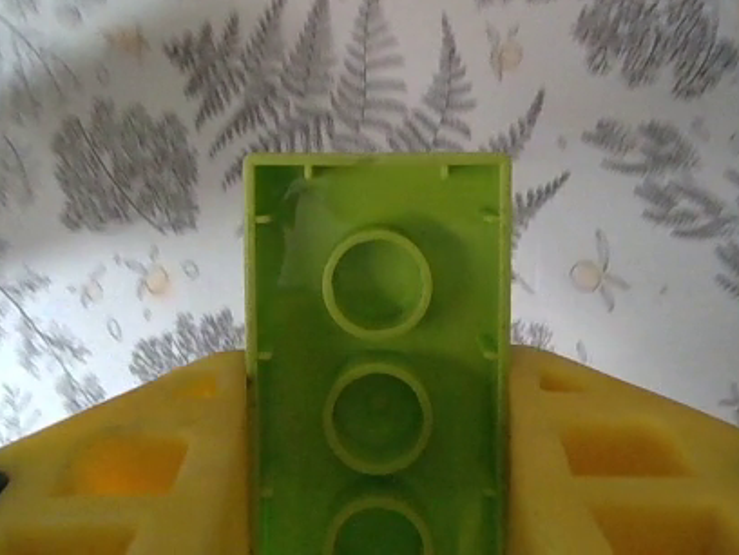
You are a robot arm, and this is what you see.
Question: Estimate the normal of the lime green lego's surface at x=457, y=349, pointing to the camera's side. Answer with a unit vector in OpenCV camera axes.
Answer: [-0.02, 0.16, -0.99]

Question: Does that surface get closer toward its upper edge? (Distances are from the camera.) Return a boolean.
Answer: true

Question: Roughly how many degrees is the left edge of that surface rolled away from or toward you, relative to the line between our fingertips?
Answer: away by 1 degree

